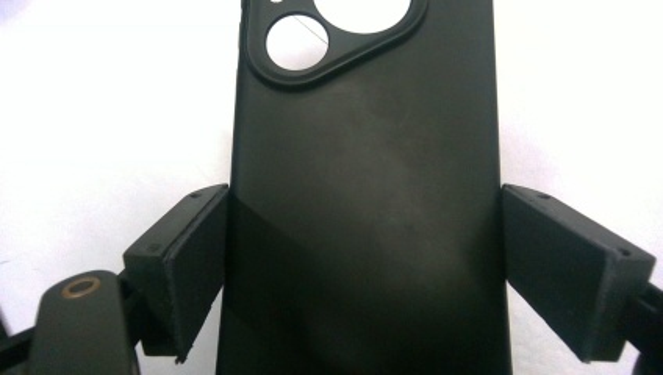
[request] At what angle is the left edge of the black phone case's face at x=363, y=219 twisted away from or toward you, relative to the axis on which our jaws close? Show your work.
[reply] Normal (right, down, forward): x=0.04, y=-0.11, z=-0.99
Line between the fingertips: x=1.00, y=0.01, z=0.01
Result: 2 degrees toward me
